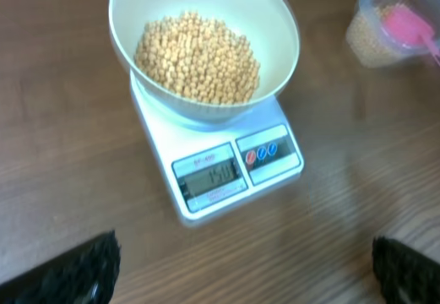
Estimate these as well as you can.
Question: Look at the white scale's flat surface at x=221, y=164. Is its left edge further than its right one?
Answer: no

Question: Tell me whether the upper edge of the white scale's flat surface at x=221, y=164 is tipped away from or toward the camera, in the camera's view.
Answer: away from the camera

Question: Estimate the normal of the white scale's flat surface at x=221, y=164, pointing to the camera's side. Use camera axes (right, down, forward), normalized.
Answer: x=0.24, y=-0.20, z=-0.95

